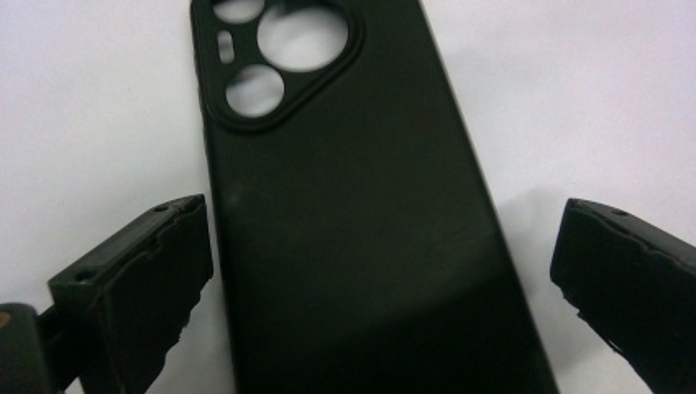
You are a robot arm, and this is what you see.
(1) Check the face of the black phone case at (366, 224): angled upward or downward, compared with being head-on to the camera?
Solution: Up.
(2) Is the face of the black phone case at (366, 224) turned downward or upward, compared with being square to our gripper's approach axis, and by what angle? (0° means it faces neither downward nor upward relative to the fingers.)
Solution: Up by 33°.
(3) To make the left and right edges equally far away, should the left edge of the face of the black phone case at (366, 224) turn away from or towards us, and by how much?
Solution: Turn it away from us by 3°.
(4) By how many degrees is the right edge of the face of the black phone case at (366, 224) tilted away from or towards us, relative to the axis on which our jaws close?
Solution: 0°.
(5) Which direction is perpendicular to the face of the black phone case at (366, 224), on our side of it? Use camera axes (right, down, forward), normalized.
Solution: x=-0.01, y=-0.25, z=-0.97
